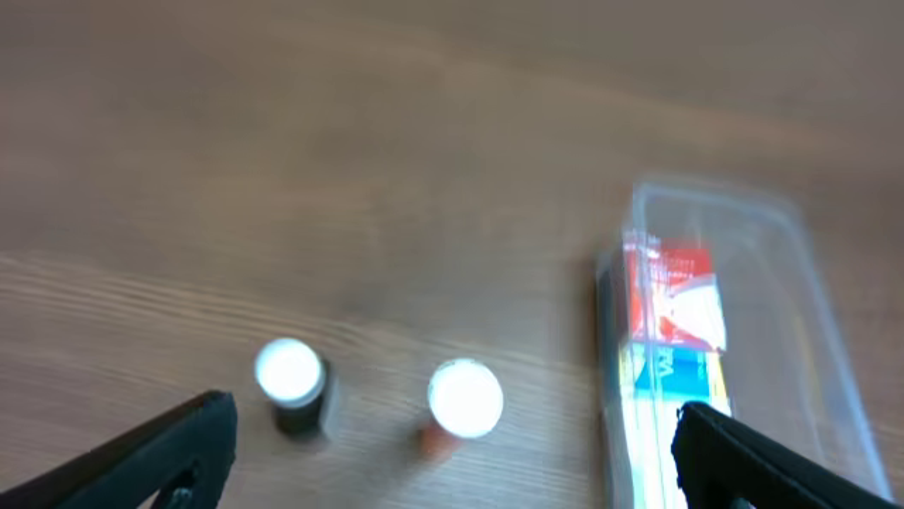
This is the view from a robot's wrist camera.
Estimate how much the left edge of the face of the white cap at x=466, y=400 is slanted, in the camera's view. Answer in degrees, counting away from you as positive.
-9

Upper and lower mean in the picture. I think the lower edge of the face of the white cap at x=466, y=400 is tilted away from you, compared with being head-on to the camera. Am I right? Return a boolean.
false

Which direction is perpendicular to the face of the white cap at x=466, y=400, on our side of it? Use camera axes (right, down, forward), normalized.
(0.12, -0.46, -0.88)

